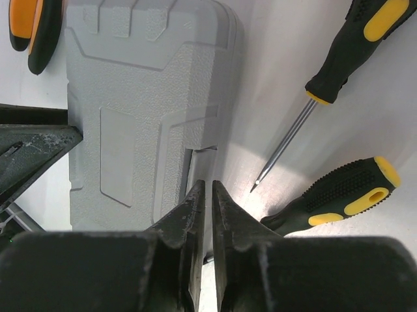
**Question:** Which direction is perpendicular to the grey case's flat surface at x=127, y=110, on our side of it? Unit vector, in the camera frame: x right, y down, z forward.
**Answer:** (-0.46, 0.23, -0.86)

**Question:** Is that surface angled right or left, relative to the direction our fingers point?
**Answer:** left

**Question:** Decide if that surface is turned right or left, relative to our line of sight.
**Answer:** left

